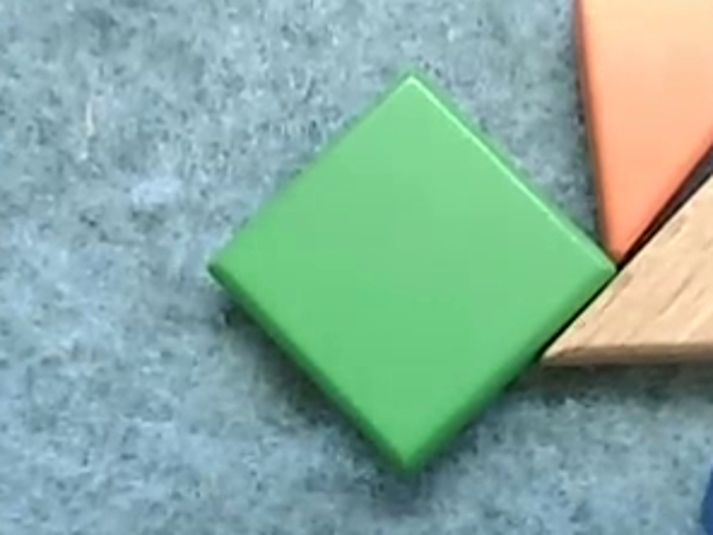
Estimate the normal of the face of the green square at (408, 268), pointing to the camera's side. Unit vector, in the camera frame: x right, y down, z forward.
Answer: (-0.11, -0.26, -0.96)
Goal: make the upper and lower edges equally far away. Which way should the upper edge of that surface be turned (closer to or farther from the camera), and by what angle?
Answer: Turn it 15° closer to the camera
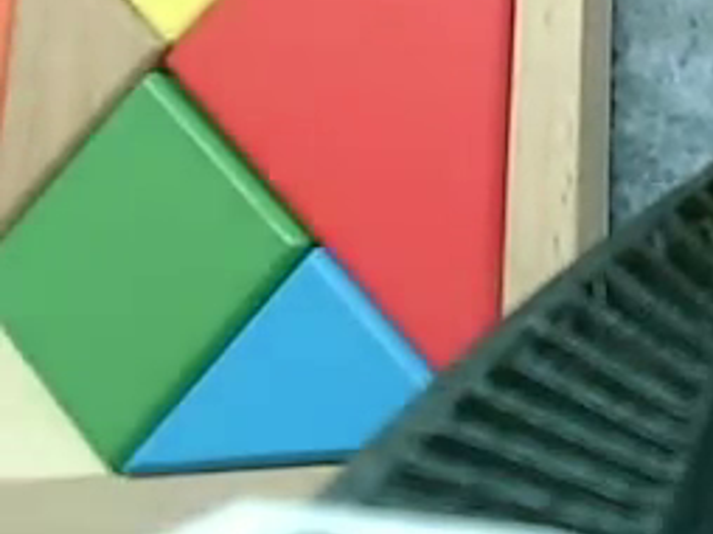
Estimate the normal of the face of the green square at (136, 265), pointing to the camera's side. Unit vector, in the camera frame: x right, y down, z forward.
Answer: (-0.57, -0.06, -0.82)
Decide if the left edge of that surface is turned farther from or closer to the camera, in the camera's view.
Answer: Farther from the camera
